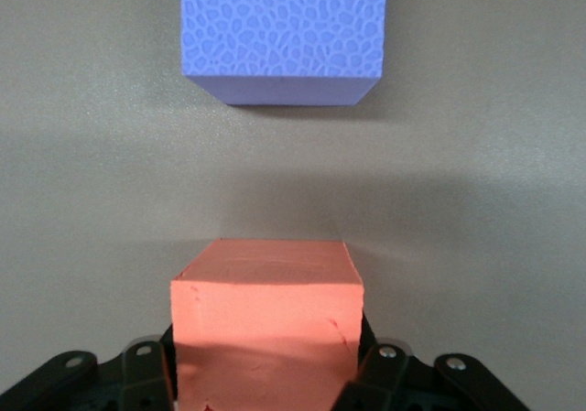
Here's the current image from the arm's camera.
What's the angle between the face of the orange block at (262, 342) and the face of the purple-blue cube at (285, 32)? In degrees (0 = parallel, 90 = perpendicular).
3 deg

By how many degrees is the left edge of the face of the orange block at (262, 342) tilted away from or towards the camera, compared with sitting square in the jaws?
towards the camera by 1 deg

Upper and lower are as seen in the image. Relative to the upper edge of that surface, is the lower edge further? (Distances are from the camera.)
yes

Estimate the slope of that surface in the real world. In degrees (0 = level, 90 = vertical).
5 deg

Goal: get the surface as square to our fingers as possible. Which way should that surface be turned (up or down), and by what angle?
turn it up by 6 deg

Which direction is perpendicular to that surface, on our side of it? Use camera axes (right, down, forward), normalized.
[0.01, 0.22, -0.98]

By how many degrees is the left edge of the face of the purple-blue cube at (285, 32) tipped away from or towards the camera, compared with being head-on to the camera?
away from the camera by 3 deg

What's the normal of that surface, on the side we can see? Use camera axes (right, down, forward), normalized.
[-0.03, 0.19, -0.98]

